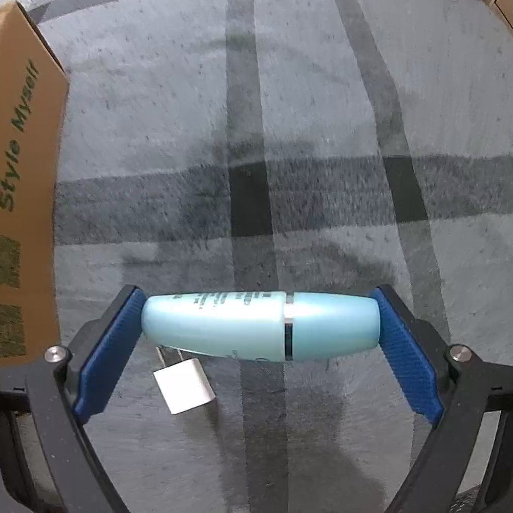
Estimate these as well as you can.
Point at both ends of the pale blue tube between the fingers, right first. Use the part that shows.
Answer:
(x=379, y=323) and (x=142, y=318)
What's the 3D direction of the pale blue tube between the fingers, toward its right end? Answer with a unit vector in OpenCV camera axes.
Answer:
[0.99, 0.00, -0.12]
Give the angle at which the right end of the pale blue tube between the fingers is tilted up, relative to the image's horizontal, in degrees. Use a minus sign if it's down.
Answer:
-1
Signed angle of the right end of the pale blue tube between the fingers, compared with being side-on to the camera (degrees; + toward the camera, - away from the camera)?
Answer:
7
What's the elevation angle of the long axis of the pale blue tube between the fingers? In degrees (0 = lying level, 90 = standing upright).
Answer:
5°
